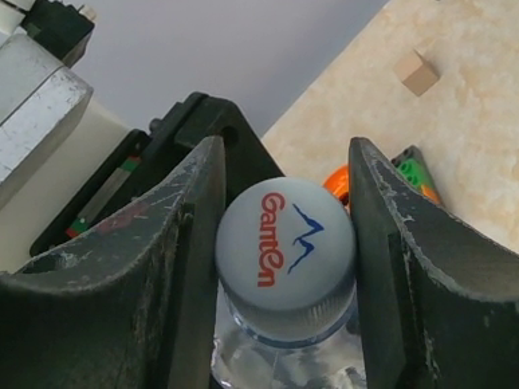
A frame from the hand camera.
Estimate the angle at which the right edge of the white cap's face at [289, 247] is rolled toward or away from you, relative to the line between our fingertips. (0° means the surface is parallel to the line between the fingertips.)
away from me by 1°

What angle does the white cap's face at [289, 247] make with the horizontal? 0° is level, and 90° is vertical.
45°

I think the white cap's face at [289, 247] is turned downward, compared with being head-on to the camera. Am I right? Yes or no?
no

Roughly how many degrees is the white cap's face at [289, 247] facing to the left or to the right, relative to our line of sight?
0°

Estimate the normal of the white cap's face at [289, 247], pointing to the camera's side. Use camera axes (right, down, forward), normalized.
[-0.04, -0.42, -0.91]

